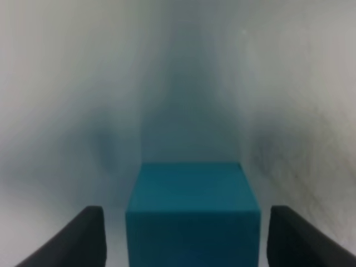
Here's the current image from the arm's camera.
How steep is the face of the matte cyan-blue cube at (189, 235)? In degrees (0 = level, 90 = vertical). 2 degrees.
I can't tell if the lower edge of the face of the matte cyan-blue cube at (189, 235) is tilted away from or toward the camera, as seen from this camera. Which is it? Away from the camera.
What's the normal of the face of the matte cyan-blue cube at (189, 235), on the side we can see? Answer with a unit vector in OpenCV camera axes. (-0.01, 0.24, -0.97)
